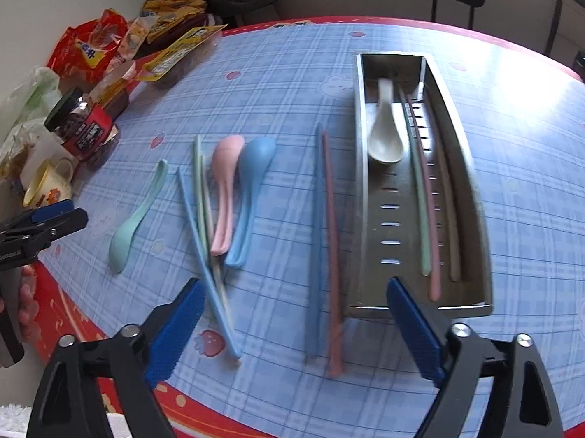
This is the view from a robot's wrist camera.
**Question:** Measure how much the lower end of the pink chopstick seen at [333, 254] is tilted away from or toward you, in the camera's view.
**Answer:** toward me by 21°

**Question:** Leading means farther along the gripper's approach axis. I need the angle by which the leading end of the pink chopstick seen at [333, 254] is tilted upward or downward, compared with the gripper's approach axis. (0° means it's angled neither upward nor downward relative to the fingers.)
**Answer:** upward by 48°

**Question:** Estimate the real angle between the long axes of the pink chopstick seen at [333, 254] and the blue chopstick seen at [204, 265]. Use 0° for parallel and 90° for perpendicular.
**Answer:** 26°

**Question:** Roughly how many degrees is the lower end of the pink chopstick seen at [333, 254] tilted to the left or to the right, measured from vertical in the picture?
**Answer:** to the right by 2°

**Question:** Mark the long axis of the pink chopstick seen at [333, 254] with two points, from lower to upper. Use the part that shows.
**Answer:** [335, 377] and [325, 130]

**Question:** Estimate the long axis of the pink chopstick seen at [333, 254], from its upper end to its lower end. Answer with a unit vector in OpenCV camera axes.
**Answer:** x=-0.01, y=0.91, z=-0.42

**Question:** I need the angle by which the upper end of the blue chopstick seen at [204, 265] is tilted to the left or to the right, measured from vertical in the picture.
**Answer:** to the left by 17°

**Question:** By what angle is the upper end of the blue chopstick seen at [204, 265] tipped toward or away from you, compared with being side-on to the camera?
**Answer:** away from me by 30°

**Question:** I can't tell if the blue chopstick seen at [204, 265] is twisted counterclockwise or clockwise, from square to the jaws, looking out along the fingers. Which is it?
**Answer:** counterclockwise

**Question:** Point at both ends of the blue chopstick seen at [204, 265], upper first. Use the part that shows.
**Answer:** [179, 166] and [239, 361]

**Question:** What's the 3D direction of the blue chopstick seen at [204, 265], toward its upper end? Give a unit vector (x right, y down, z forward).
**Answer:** x=-0.42, y=-0.78, z=0.46

